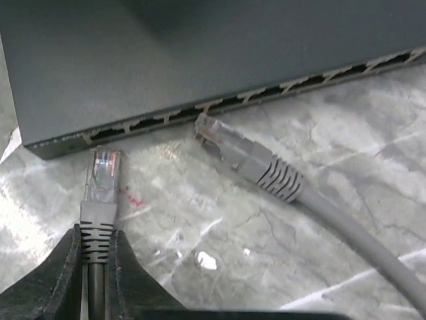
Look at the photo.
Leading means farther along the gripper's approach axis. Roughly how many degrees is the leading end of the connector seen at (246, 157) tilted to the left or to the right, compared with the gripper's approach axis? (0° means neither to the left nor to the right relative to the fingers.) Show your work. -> Ends: left (196, 121); right (298, 194)
Axis, right to left (right, down, forward): x=-0.80, y=-0.60, z=0.02
Fingers: x=-0.16, y=-0.72, z=0.68
Result: 54 deg left
